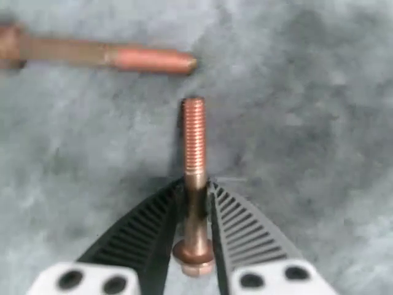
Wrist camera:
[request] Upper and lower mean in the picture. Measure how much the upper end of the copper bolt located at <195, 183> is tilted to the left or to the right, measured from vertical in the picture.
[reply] to the left by 1 deg
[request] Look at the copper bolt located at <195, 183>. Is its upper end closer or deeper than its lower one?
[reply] closer
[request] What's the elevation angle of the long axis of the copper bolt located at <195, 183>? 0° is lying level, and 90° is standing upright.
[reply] 6 deg
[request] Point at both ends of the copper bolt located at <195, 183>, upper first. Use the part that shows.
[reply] <194, 98> and <197, 276>
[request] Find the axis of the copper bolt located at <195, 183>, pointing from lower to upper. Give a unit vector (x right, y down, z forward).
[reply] [-0.02, -0.98, -0.18]
